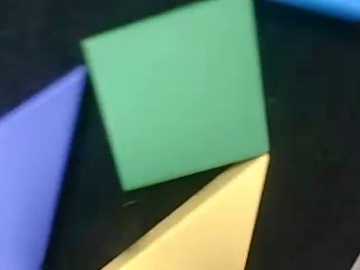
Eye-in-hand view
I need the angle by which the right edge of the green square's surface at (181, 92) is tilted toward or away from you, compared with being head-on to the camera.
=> away from me by 12°
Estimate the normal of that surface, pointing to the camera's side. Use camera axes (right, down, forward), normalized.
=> [0.21, 0.22, -0.95]
